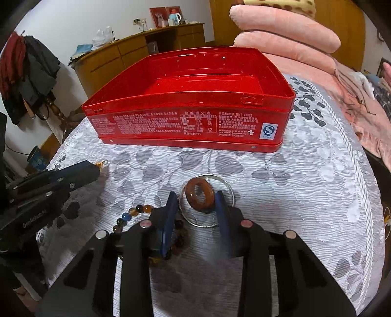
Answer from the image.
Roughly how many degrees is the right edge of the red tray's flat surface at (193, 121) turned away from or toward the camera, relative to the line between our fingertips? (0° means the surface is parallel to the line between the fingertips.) Toward by 10 degrees
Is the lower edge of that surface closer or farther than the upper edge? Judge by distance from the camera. Farther
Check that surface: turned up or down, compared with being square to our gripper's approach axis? Down
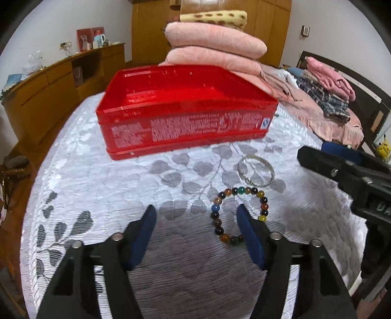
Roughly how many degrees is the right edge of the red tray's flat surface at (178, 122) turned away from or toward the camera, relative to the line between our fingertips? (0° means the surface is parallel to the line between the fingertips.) Away by 19 degrees
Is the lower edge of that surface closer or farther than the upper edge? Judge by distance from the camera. Farther
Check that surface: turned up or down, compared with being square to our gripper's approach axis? Down
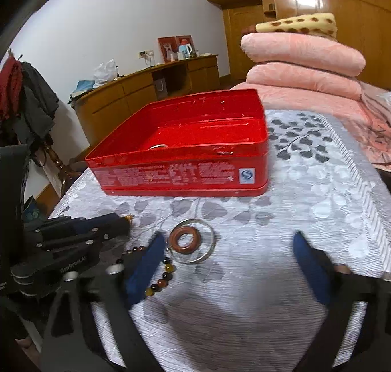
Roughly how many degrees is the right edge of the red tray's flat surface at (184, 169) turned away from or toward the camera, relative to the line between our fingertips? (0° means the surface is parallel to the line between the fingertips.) Toward by 5 degrees
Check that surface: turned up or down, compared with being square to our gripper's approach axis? Down
